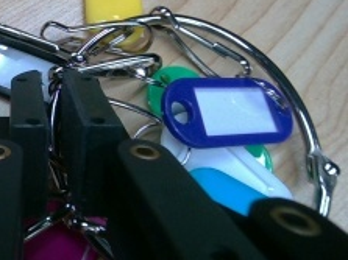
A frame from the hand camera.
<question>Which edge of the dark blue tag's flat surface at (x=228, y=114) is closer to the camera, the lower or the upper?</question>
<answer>the lower edge</answer>
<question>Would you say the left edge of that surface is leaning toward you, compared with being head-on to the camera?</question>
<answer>yes</answer>
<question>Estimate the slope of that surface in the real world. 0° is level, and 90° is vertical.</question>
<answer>4 degrees</answer>
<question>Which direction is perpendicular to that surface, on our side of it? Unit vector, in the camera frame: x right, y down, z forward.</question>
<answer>[0.47, -0.23, -0.85]</answer>
